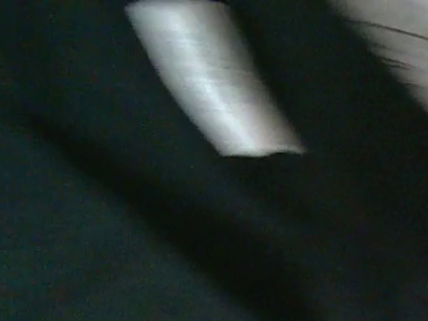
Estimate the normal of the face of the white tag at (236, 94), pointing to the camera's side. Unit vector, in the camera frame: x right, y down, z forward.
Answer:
[-0.48, 0.08, -0.87]
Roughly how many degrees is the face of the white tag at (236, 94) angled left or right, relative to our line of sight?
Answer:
27 degrees left
